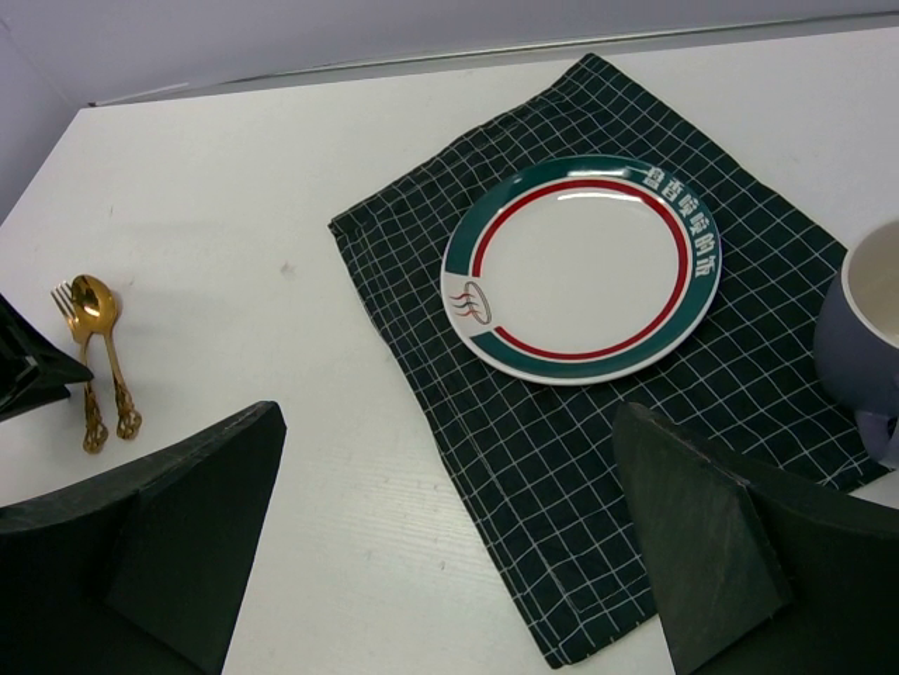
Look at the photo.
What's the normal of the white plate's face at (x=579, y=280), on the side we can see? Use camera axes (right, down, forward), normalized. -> x=-0.29, y=-0.45, z=-0.85
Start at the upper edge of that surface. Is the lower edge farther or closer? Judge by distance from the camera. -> Closer.
